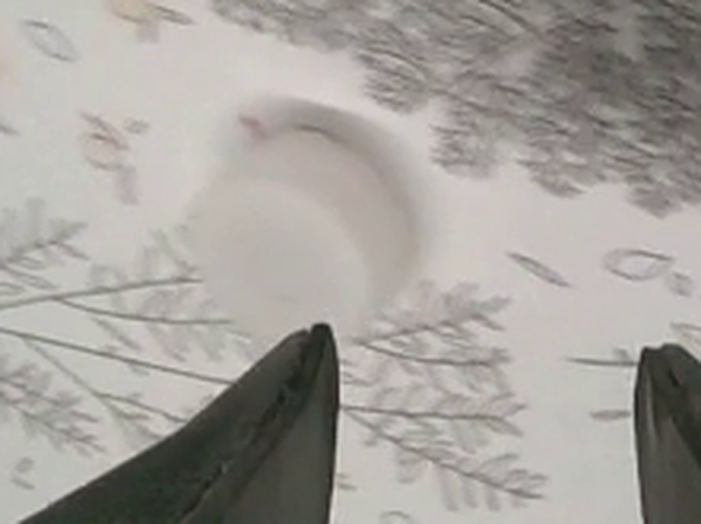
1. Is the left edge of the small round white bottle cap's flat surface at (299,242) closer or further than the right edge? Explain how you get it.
Normal (right, down, forward): [-0.44, 0.51, -0.74]
Result: Further.
